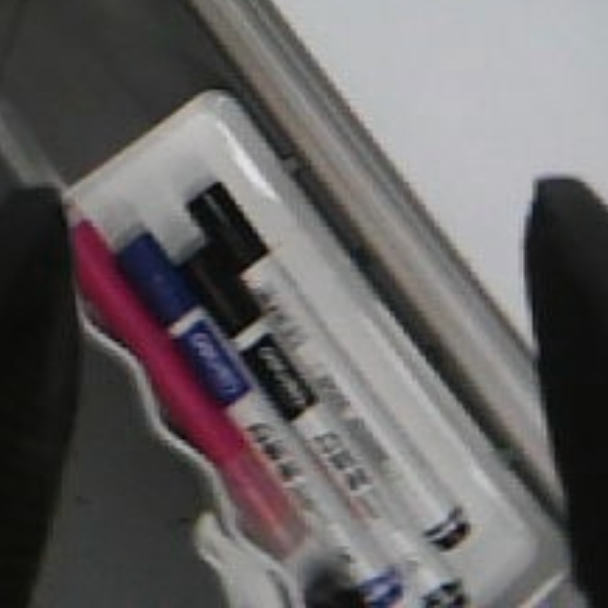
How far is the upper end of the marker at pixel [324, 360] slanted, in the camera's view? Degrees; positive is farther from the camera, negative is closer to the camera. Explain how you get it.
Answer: Ends: upper [201, 191]; lower [457, 545]
Axis, lower to upper (right, down, forward): [-0.61, -0.79, -0.06]
Result: -6
